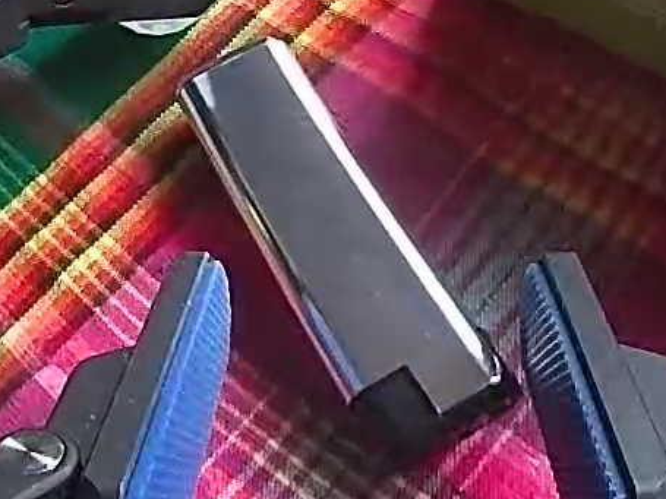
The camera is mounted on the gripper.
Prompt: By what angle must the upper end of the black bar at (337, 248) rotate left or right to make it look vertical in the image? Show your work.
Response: Ends: upper (227, 54); lower (451, 439)
Result: Turn it right by 30°

